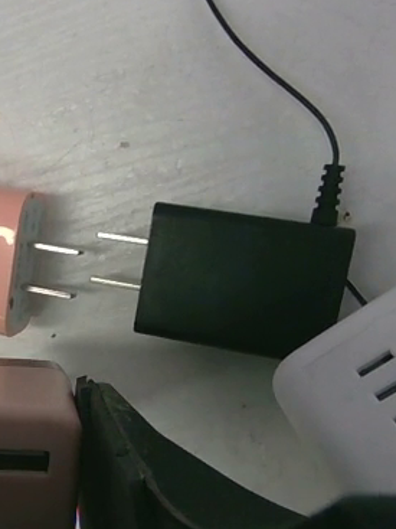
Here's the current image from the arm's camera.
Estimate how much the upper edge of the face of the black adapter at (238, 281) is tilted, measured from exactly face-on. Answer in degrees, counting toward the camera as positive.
5

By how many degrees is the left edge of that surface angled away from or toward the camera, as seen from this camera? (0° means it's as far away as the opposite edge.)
1° away

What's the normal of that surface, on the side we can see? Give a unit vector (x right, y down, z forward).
x=-0.08, y=0.07, z=-0.99

